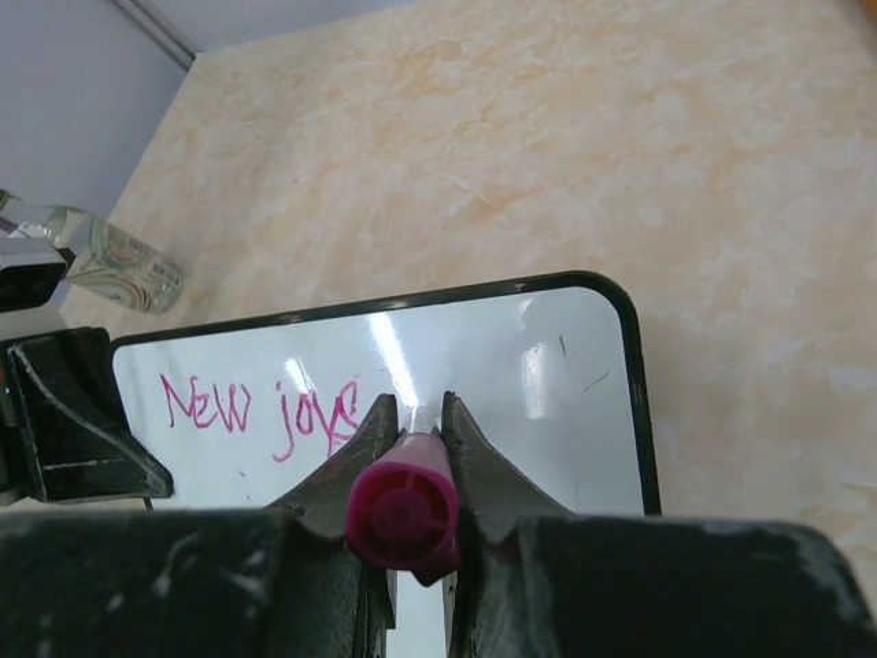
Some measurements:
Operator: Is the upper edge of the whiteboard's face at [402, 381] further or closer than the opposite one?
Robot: Closer.
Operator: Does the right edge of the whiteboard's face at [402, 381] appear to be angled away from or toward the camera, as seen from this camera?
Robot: Toward the camera.
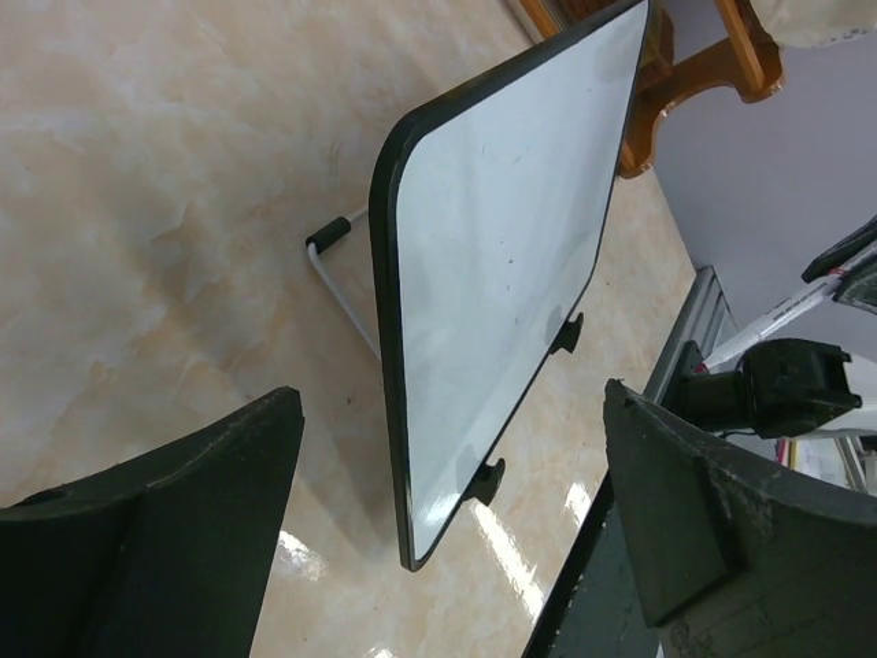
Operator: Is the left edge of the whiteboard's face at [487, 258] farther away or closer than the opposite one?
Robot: Closer.
